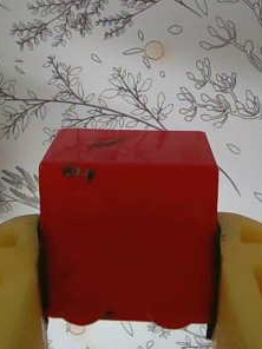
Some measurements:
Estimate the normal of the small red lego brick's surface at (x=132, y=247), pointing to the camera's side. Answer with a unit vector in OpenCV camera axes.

(-0.01, 0.37, -0.93)

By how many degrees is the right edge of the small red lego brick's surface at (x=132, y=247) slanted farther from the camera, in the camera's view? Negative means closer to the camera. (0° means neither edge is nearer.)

-1

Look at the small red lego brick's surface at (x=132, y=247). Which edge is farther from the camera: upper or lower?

the lower edge

